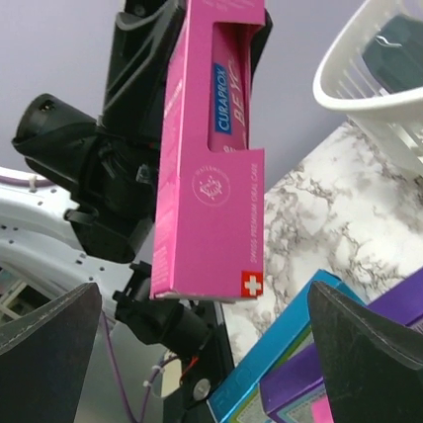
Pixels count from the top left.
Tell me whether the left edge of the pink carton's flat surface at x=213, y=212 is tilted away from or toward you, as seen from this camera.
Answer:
toward me
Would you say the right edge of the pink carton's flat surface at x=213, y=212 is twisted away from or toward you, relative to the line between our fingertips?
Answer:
away from me
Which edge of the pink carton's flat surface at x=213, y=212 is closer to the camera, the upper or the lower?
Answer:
the lower edge
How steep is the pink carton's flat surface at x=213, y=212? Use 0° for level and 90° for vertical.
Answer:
73°
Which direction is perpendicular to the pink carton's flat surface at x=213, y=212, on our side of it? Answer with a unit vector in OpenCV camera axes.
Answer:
[0.29, -0.24, -0.93]
